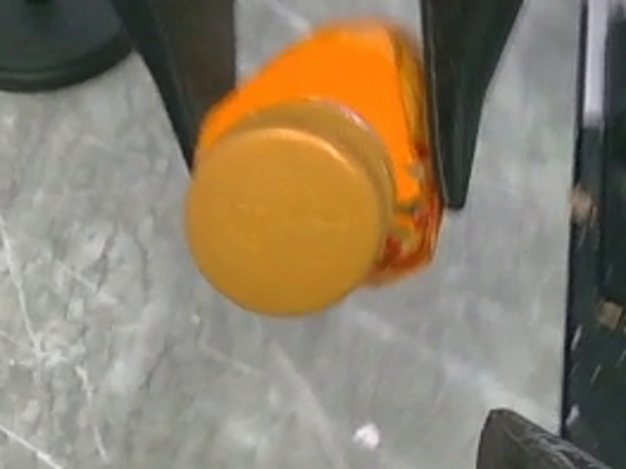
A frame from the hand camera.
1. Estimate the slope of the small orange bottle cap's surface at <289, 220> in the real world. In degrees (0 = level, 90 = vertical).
58°
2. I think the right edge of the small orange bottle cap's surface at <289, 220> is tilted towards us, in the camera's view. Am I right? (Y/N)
Y
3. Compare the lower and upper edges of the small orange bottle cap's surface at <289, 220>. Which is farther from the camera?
lower
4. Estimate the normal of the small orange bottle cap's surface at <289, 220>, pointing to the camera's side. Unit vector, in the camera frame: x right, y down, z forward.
(-0.15, 0.30, -0.94)
